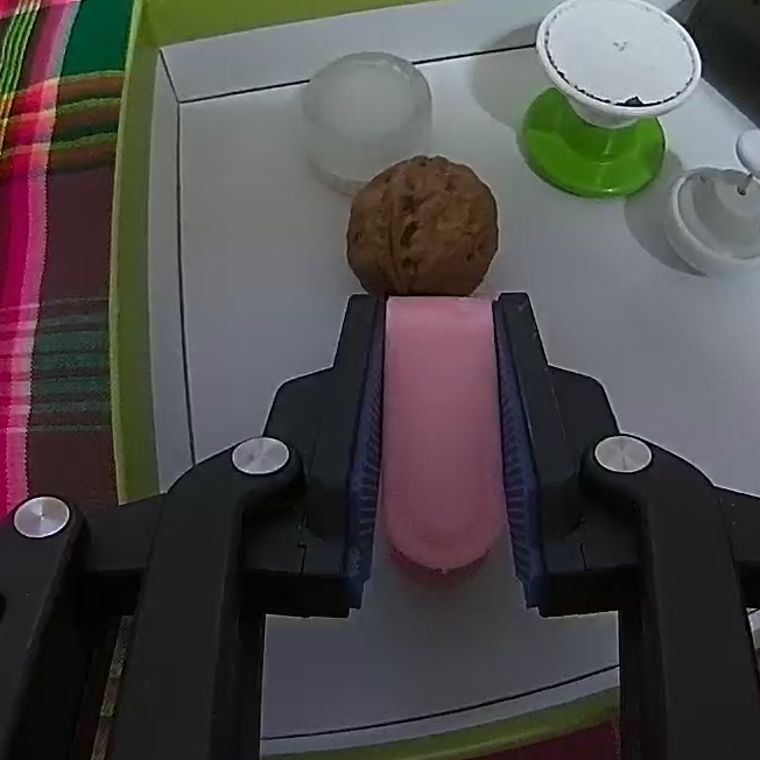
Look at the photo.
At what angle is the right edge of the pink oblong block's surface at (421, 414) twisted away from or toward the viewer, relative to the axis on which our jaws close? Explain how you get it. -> Normal (right, down, forward): x=0.02, y=-0.45, z=-0.89
Line between the fingertips: x=1.00, y=0.01, z=-0.06
Result: 4° away
